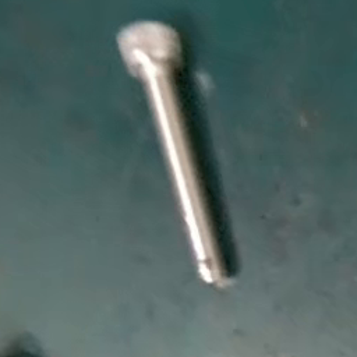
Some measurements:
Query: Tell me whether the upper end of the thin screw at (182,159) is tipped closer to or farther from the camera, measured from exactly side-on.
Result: farther from the camera
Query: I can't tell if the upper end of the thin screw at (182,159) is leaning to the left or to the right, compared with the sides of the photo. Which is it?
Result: to the left
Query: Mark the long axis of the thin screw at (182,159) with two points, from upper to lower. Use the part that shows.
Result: (145,21) and (215,286)
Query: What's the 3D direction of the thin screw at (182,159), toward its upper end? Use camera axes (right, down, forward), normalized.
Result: (-0.22, -0.95, 0.22)
